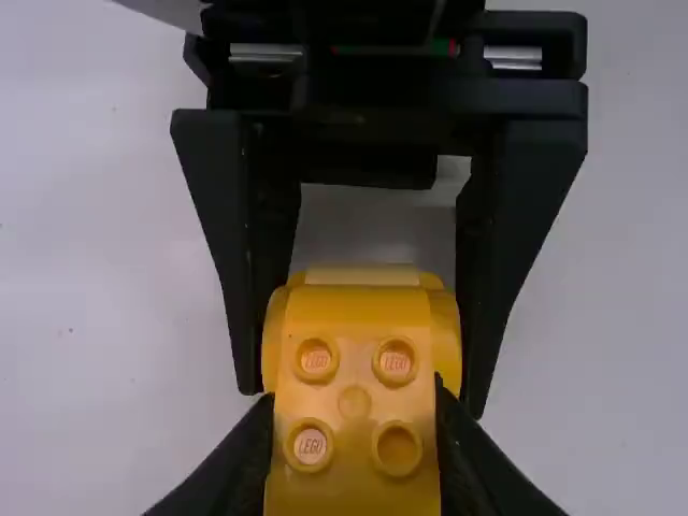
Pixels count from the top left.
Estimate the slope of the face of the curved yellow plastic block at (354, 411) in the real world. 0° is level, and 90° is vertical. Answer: 4 degrees
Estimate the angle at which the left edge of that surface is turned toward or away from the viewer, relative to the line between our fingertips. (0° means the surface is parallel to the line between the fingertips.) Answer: 2 degrees away
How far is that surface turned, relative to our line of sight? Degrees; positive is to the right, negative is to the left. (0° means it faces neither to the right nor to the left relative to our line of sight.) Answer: -2
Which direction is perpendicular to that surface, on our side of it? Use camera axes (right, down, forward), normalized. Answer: x=-0.05, y=-0.41, z=-0.91
